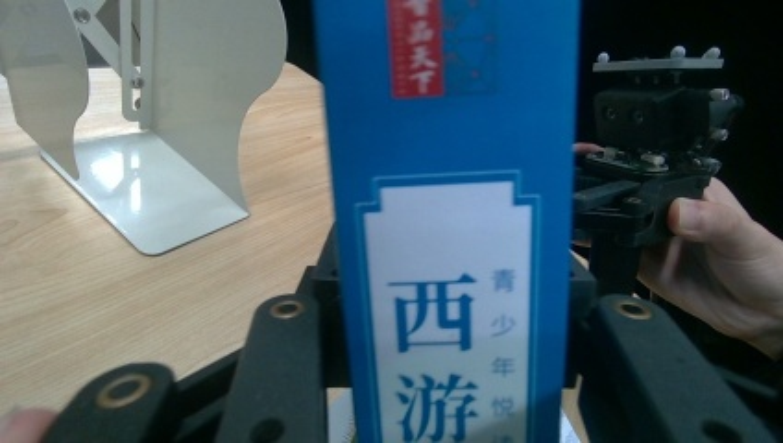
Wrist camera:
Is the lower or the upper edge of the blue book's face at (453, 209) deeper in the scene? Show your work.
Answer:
Normal (right, down, forward): x=-0.04, y=0.28, z=-0.96
Result: The lower edge
